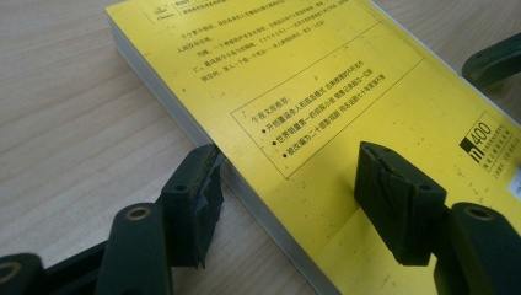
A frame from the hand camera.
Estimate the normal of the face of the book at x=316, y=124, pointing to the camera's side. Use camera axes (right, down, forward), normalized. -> x=0.23, y=-0.42, z=-0.88
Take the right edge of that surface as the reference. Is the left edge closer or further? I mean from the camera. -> closer
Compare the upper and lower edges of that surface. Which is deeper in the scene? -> upper
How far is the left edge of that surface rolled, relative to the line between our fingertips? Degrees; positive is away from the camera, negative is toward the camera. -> -14
